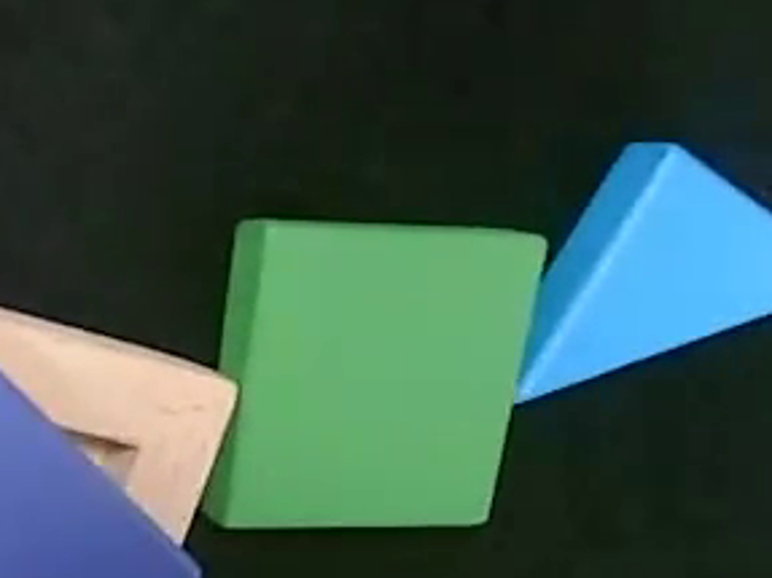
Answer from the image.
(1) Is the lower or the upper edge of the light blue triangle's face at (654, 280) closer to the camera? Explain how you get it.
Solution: Normal (right, down, forward): [0.53, 0.16, -0.83]
Result: The upper edge
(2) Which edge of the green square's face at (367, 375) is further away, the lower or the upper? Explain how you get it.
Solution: Normal (right, down, forward): [0.53, 0.16, -0.83]
Result: The lower edge
